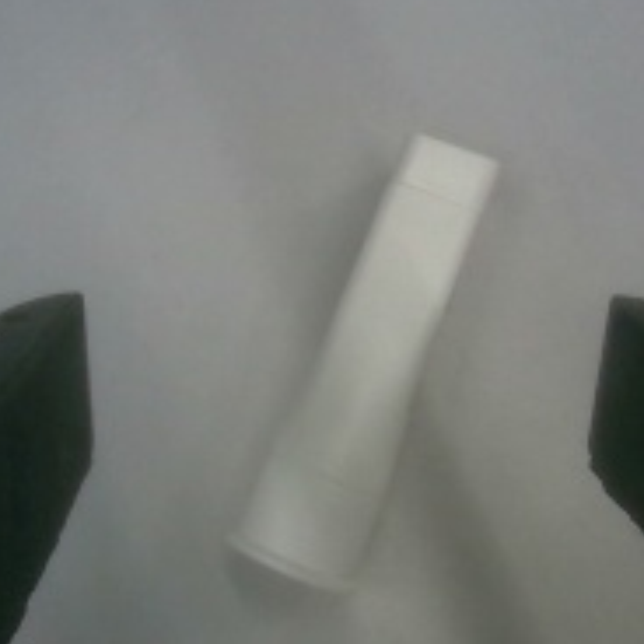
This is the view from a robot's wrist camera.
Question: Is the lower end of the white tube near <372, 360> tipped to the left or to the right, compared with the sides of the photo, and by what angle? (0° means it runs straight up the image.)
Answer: left by 20 degrees

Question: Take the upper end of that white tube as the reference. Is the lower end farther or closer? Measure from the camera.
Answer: closer

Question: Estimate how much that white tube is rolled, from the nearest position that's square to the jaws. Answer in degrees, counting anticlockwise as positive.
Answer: -24

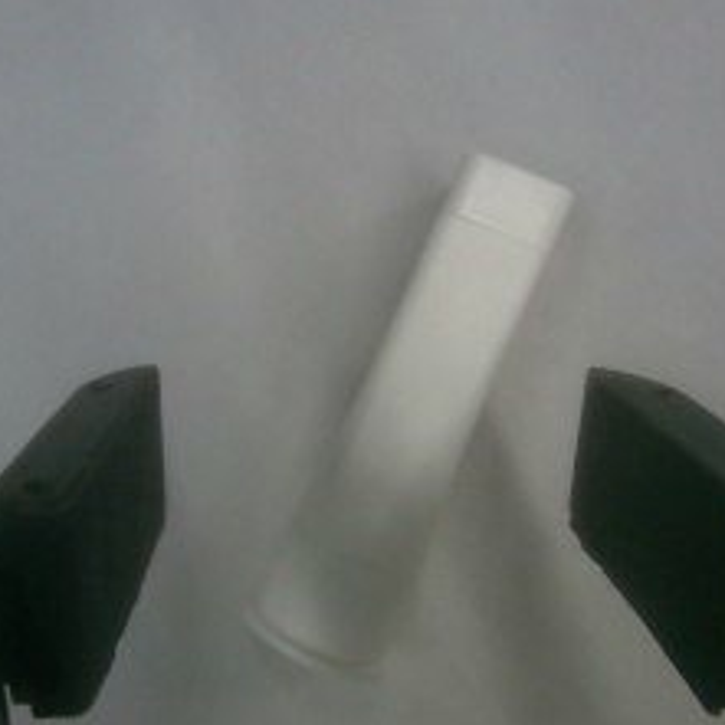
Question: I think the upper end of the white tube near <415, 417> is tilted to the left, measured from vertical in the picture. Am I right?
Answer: no

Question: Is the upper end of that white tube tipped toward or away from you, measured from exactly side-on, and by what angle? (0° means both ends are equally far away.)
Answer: away by 2 degrees

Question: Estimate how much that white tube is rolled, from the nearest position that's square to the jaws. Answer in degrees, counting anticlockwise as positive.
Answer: -25

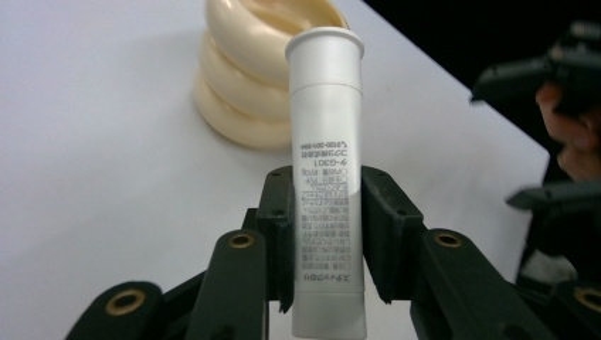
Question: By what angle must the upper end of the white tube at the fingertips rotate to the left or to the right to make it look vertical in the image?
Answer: turn it right by 2 degrees

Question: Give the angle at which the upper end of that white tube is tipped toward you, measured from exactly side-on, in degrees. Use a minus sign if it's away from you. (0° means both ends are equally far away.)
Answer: -11

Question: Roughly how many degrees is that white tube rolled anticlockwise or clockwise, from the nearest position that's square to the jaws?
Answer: anticlockwise by 1 degree

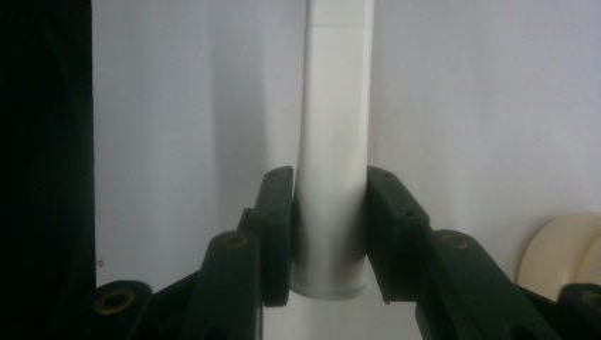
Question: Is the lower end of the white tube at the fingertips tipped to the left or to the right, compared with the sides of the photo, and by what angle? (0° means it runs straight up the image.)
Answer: left by 4 degrees

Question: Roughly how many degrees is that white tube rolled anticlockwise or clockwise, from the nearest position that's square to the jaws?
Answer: clockwise by 4 degrees

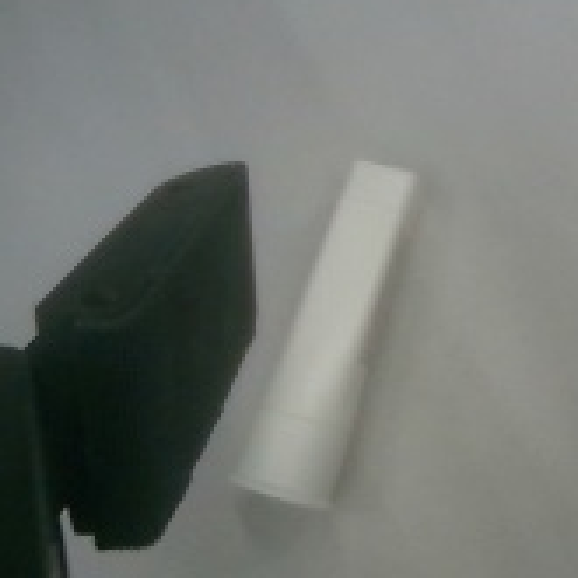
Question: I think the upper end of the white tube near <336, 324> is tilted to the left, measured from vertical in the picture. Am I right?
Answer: no

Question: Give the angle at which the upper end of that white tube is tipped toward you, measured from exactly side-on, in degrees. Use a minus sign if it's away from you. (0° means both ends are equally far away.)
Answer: -11

